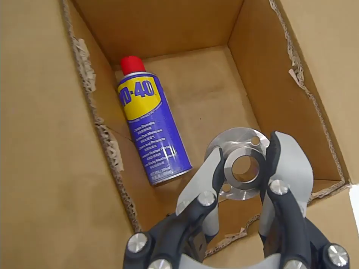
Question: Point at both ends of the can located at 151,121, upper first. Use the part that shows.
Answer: 129,56 and 171,178

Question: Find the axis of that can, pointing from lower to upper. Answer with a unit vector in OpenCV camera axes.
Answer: [-0.30, -0.93, 0.19]

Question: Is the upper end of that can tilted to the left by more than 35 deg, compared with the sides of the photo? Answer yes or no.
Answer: No

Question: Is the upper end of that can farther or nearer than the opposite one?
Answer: Farther

